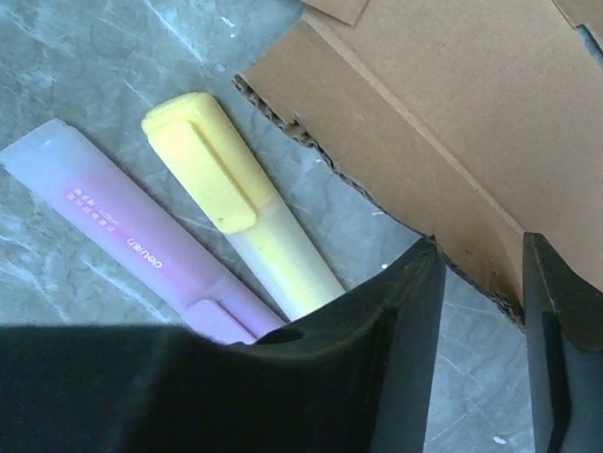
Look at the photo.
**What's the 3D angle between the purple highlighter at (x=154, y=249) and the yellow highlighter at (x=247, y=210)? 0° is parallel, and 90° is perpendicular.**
13°.

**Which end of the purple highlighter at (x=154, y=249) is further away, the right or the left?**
Right.

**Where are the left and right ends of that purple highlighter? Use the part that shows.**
(x=23, y=136) and (x=264, y=343)

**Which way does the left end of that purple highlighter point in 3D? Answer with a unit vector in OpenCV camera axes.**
(-0.64, -0.72, -0.27)

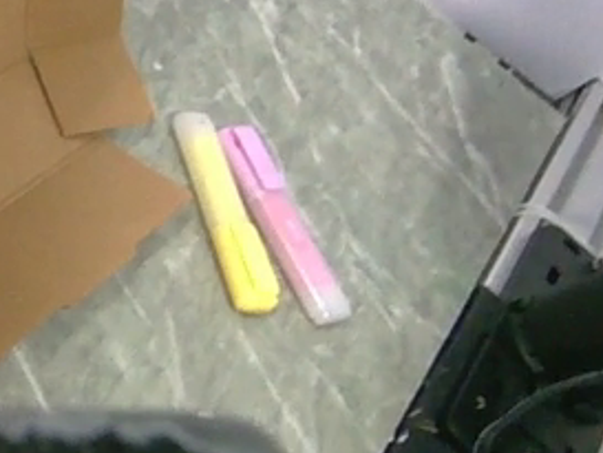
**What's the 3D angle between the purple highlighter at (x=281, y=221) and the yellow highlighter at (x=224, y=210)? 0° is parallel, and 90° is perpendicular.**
12°.

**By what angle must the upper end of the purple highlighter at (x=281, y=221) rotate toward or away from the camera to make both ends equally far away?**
Turn it toward the camera by 12°.

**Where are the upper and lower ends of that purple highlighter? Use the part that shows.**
(x=233, y=125) and (x=331, y=322)

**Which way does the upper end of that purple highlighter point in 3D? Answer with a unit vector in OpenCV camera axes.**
(-0.39, -0.90, 0.20)

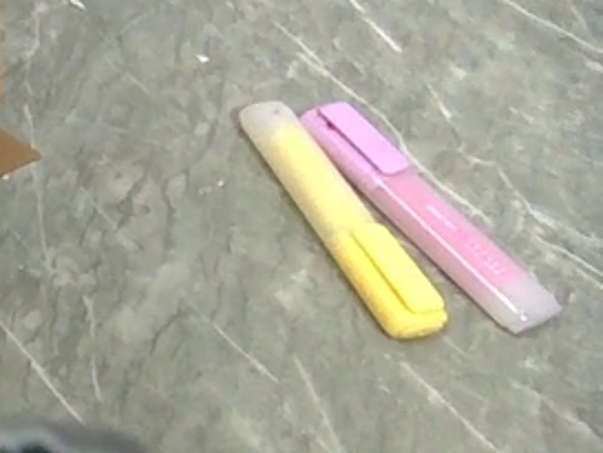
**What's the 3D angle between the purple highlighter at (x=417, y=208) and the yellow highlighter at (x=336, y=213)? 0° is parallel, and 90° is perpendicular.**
14°.

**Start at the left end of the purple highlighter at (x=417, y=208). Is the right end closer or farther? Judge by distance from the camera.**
Closer.

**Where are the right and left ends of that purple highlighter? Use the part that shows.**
(x=537, y=325) and (x=314, y=106)

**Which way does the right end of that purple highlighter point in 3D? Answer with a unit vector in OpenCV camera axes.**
(0.59, 0.78, -0.21)

